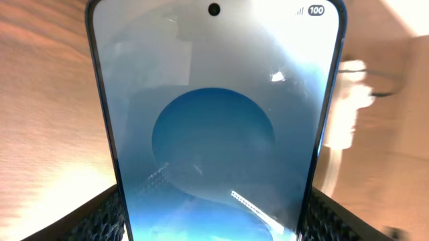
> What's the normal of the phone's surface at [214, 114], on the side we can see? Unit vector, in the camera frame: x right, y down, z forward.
[-0.03, 0.35, -0.94]
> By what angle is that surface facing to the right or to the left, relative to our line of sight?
To the left by 2°
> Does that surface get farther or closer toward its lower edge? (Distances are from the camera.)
Farther
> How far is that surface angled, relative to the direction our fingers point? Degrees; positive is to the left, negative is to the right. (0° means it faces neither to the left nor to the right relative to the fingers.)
1
